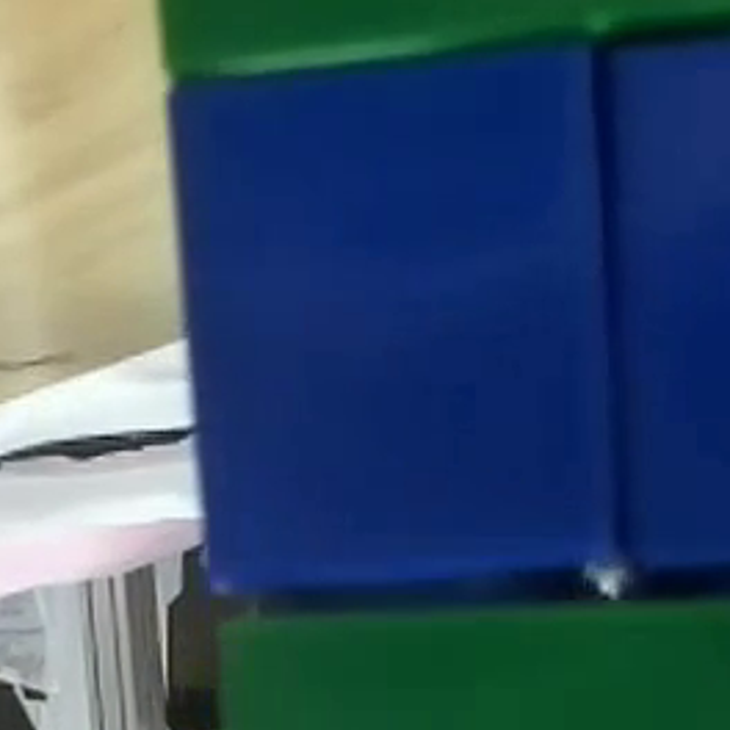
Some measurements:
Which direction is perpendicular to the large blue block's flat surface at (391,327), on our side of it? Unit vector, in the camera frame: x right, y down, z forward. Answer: [-0.06, -0.09, -0.99]
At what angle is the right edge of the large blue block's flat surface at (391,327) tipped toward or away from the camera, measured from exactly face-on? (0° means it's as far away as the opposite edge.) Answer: 3° toward the camera.
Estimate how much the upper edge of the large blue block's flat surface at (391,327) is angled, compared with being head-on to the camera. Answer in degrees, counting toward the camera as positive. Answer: -6
